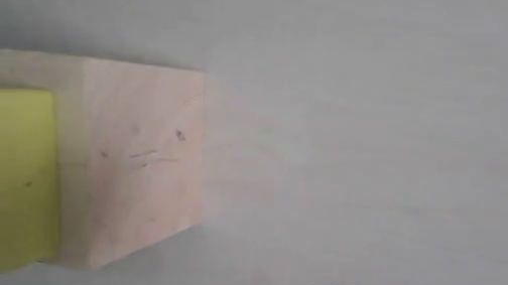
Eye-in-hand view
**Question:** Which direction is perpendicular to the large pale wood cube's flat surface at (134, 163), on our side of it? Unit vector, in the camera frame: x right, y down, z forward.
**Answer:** x=0.90, y=0.14, z=-0.40

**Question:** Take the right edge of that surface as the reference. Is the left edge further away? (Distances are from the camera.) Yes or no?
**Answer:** No.

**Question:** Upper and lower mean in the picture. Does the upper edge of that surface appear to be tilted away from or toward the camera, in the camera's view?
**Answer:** Toward.

